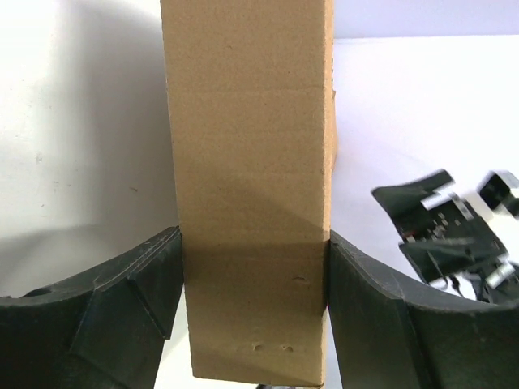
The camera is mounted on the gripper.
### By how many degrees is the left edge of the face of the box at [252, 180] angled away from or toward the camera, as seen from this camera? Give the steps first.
Normal (right, down, forward): [-0.15, 0.16, -0.98]
Result: 10 degrees away

